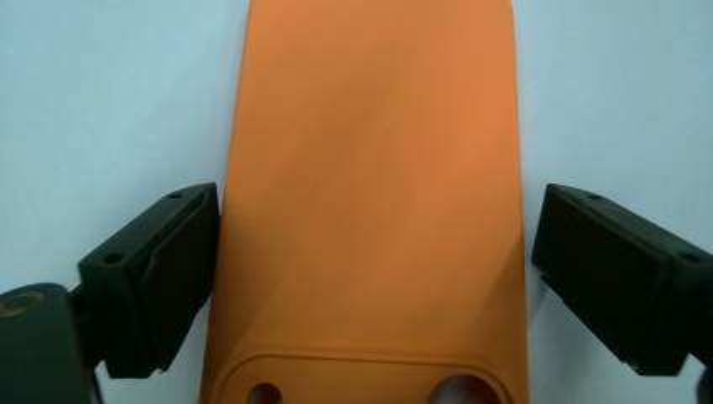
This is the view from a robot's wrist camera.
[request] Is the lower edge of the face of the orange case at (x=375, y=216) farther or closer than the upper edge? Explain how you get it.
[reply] Normal (right, down, forward): [0.02, -0.20, -0.98]
Result: closer
